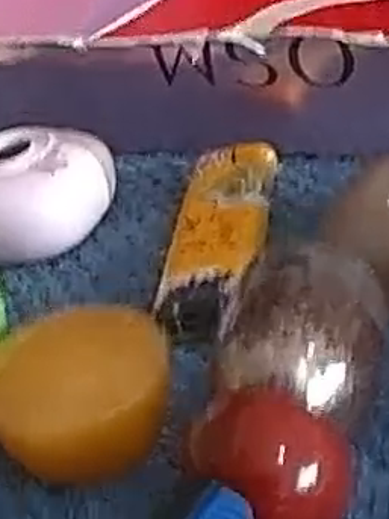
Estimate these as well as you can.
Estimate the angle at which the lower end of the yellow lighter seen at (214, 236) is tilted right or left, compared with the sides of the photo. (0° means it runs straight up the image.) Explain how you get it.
Ends: lower (179, 336); upper (253, 137)
Result: left by 20 degrees
